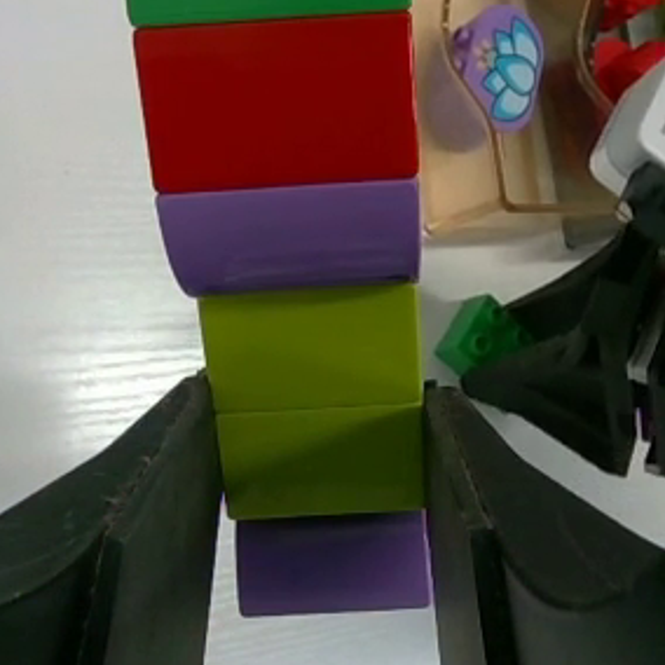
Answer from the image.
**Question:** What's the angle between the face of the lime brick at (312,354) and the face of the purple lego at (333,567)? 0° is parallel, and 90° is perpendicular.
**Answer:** 14 degrees

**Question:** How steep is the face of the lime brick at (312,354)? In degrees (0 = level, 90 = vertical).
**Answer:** 46 degrees

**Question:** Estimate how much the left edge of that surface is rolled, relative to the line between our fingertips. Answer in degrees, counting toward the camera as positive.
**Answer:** 0

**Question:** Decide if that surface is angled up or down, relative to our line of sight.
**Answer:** down

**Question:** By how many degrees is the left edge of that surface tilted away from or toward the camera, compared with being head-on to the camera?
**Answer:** away by 3 degrees

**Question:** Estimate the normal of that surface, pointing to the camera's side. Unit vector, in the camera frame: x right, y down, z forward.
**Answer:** (-0.03, 0.50, -0.87)

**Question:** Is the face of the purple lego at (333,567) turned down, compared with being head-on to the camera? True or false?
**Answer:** true

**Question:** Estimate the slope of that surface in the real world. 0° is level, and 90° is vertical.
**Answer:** 37 degrees

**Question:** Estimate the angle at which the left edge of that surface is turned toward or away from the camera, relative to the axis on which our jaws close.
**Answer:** away by 1 degree

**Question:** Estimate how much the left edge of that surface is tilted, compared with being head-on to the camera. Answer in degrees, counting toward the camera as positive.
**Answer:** -3

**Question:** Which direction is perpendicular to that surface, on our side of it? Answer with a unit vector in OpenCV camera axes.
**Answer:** (-0.05, 0.27, -0.96)

